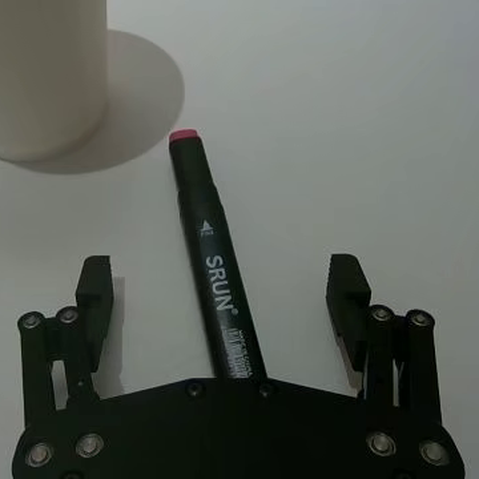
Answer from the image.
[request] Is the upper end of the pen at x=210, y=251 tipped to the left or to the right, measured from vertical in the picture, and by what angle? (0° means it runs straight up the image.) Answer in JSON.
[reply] {"direction": "left", "degrees": 13}
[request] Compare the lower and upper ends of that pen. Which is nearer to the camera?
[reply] lower
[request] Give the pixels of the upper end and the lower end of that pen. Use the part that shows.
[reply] x=182, y=129 and x=240, y=383
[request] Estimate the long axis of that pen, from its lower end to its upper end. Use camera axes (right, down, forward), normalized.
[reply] x=-0.23, y=-0.87, z=0.44
